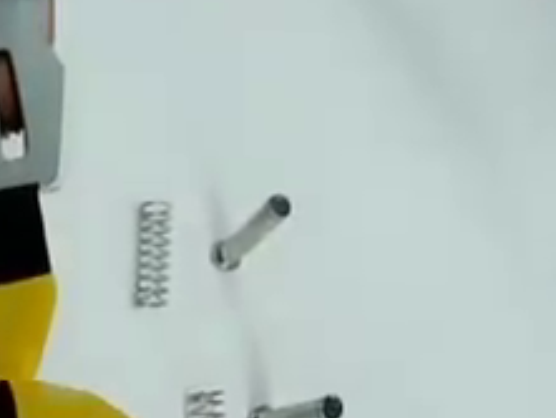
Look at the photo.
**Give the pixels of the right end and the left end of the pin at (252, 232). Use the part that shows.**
(288, 199) and (215, 264)

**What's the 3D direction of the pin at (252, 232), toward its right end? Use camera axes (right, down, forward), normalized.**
[0.49, -0.41, -0.77]

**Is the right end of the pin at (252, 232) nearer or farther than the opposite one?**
nearer

